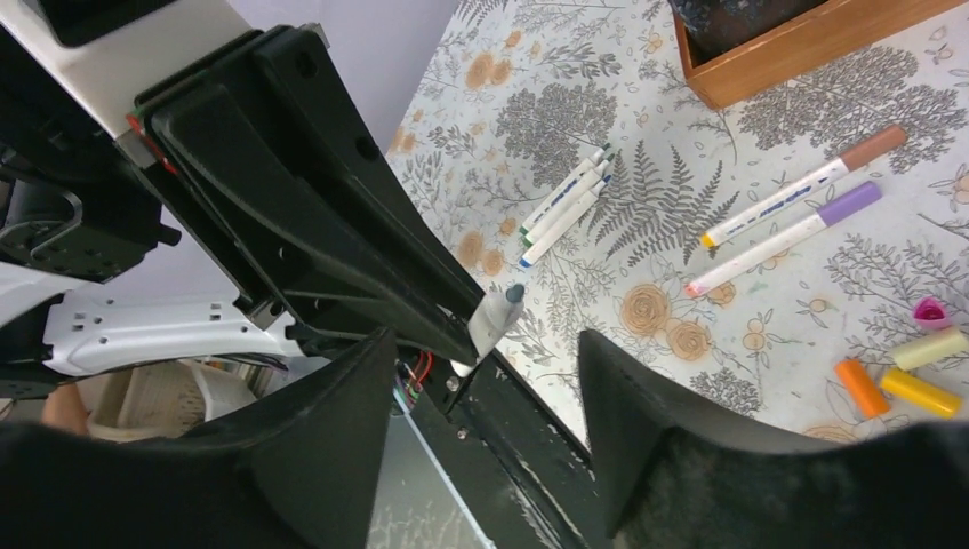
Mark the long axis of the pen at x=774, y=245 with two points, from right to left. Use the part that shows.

x=878, y=188 and x=687, y=293

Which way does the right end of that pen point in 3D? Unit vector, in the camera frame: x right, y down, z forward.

x=0.68, y=-0.51, z=-0.53

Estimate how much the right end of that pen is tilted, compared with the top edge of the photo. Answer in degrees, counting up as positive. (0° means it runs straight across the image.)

29

